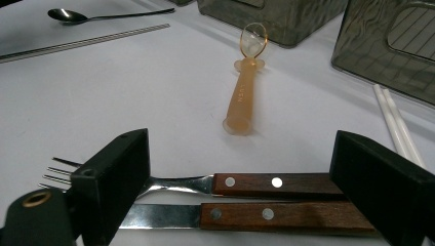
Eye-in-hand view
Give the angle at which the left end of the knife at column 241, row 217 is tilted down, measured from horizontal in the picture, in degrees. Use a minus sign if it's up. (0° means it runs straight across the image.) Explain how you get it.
Ends: left column 122, row 217; right column 372, row 216
Result: 0
